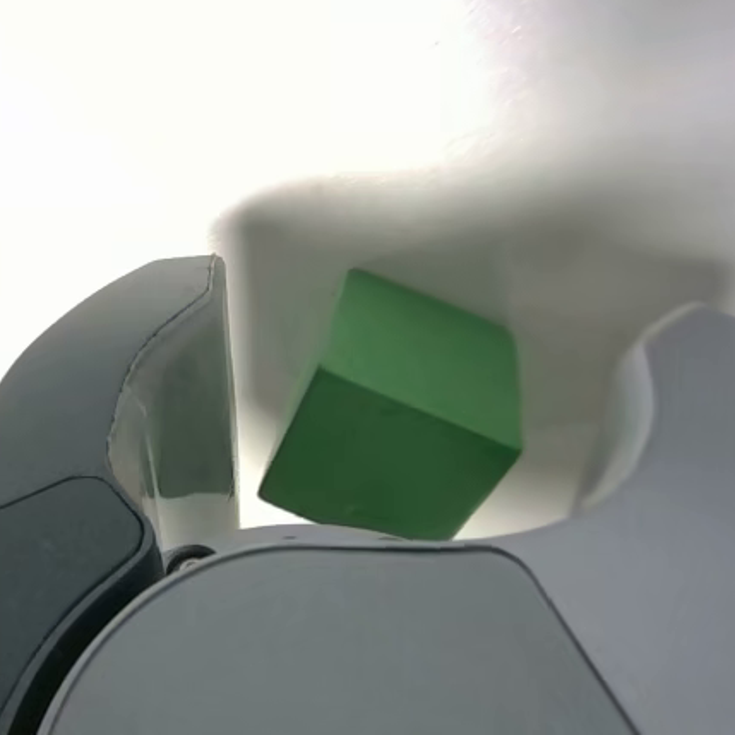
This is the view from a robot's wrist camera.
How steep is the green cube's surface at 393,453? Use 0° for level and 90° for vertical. 2 deg
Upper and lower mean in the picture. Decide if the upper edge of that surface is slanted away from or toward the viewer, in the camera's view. toward
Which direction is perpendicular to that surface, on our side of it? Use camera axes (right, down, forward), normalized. x=-0.12, y=0.56, z=-0.82
